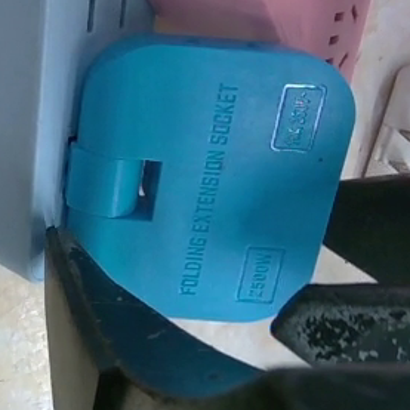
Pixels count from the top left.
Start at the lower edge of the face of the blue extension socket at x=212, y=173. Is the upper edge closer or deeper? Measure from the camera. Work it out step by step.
Normal (right, down, forward): (0.29, 0.39, -0.87)
Result: closer

